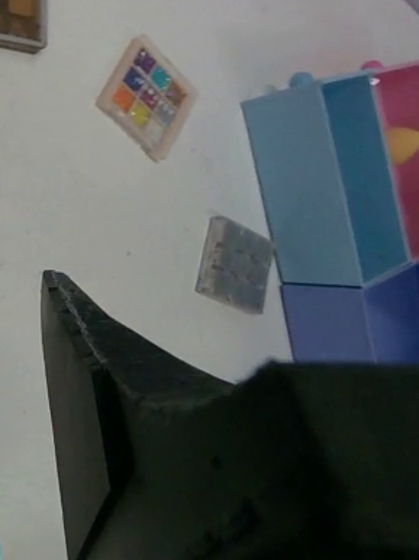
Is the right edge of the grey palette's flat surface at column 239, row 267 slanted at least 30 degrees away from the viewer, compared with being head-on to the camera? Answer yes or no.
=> yes
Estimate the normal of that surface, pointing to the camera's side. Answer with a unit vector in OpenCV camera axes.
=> [0.74, 0.02, -0.67]
